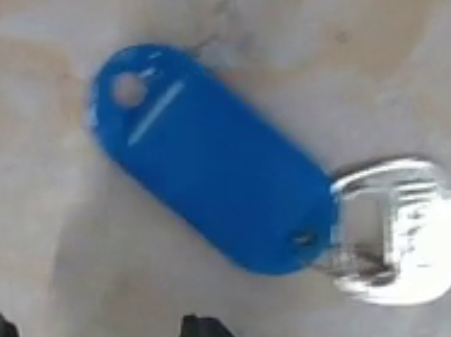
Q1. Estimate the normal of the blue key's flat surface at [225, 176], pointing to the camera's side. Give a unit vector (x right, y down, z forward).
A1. [-0.04, 0.16, -0.99]

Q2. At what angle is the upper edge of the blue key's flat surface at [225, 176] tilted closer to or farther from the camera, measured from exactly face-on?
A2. 10° closer

